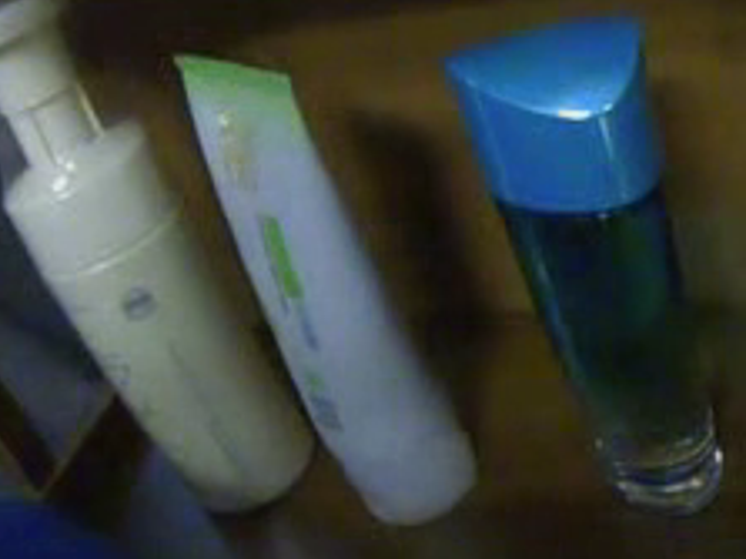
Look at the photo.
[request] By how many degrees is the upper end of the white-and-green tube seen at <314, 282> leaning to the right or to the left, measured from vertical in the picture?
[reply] left by 24 degrees
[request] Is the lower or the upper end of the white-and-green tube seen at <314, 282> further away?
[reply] lower
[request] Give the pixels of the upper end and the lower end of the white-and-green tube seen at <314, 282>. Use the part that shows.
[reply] <222, 42> and <430, 517>
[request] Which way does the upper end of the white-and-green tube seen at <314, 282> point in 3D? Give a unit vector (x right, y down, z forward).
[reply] (-0.32, -0.84, -0.44)
